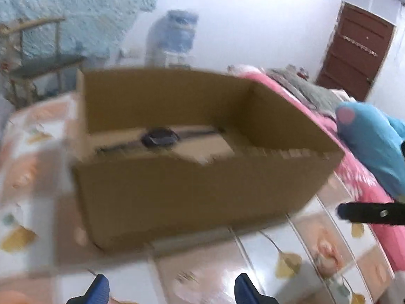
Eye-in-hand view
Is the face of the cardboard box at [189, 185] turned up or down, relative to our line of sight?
Down
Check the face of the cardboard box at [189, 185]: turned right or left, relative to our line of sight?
Right
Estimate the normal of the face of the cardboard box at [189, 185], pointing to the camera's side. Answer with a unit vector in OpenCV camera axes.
(0.37, 0.63, -0.68)
